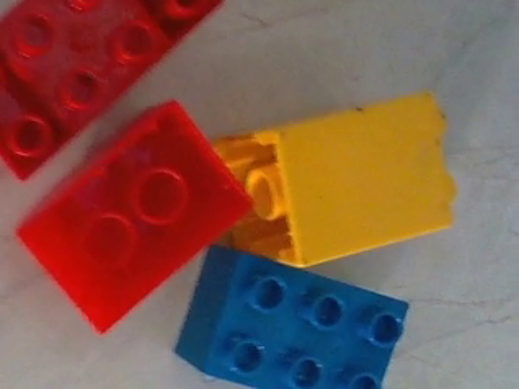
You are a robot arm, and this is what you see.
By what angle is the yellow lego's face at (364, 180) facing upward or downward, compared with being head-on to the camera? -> Downward by 2 degrees
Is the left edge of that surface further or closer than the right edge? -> Closer
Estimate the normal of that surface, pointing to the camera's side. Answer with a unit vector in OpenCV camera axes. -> x=0.47, y=0.04, z=-0.88
